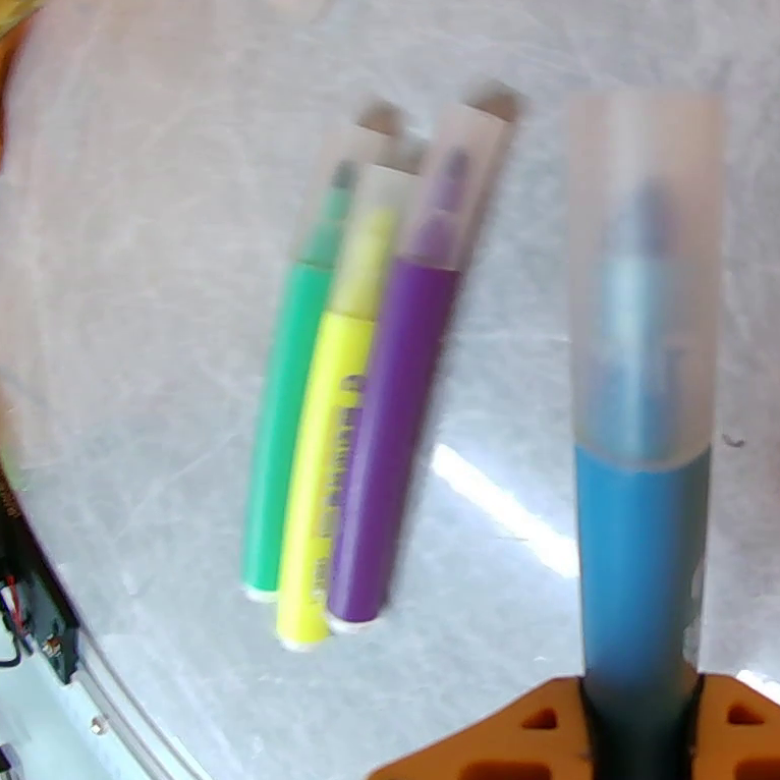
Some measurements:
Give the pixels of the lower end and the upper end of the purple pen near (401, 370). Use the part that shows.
(350, 634) and (478, 109)

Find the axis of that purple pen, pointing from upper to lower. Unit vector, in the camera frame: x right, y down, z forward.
x=-0.23, y=0.95, z=0.23

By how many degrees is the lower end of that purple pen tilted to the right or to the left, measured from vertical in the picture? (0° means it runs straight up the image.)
14 degrees left

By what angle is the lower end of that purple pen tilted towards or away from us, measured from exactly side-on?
13 degrees away

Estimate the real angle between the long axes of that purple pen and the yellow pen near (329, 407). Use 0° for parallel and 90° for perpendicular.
1 degree

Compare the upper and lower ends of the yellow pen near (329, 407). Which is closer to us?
Upper

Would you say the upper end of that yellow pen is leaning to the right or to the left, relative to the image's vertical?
Right

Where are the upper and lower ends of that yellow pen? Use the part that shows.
(389, 165) and (297, 650)

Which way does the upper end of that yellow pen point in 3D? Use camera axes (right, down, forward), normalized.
x=0.22, y=-0.95, z=-0.23

